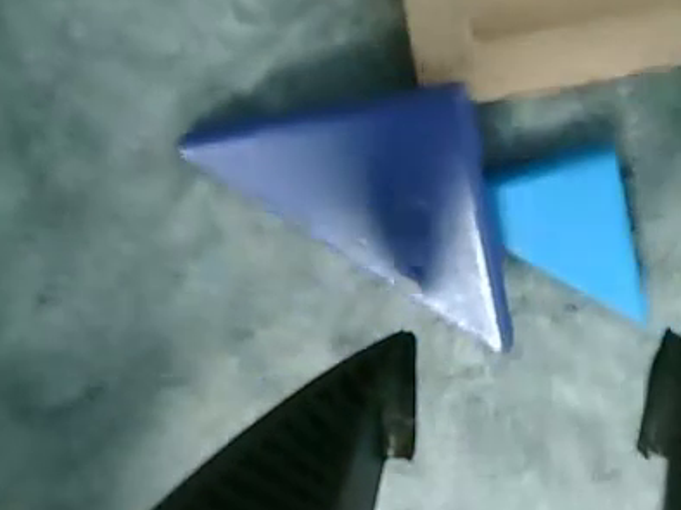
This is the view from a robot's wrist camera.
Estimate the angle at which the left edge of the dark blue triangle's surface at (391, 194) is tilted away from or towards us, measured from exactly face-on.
Away by 7 degrees.

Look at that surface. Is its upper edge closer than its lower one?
Yes.

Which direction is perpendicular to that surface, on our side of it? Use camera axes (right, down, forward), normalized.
[-0.17, 0.47, -0.87]

